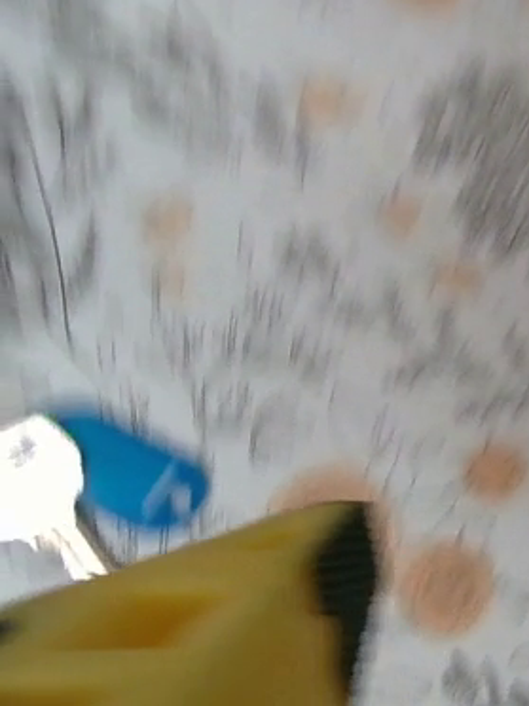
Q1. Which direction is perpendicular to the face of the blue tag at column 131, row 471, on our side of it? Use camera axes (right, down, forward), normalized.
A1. (0.06, -0.14, -0.99)

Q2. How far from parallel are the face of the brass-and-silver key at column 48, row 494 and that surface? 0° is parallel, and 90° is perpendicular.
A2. 2 degrees

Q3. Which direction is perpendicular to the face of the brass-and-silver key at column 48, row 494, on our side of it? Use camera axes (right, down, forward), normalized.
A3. (0.03, -0.12, -0.99)

